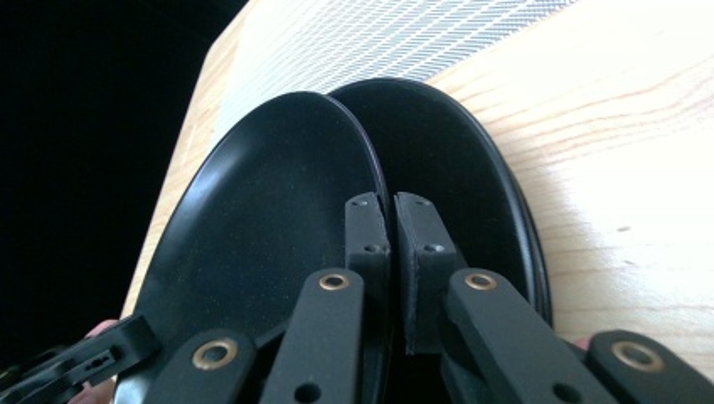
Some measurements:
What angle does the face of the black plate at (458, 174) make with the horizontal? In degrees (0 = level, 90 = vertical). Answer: 16 degrees
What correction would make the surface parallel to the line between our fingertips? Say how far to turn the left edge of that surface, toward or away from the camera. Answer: turn it 57 degrees toward the camera
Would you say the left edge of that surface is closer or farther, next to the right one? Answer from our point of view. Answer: farther
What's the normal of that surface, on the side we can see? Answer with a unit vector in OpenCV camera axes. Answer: (-0.83, -0.06, -0.55)
